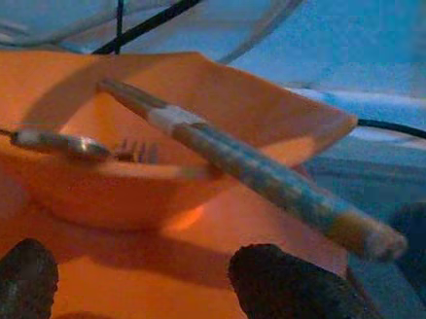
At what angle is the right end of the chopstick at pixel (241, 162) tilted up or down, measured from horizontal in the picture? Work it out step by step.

Ends: right (398, 258); left (103, 79)
Result: Down by 31°.

